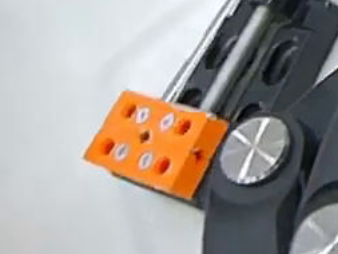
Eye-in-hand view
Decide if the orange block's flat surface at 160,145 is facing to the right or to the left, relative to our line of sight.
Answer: to the left
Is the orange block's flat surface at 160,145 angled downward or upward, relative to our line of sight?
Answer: upward
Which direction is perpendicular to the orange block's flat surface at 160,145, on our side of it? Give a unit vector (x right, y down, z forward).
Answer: x=-0.66, y=-0.33, z=-0.67
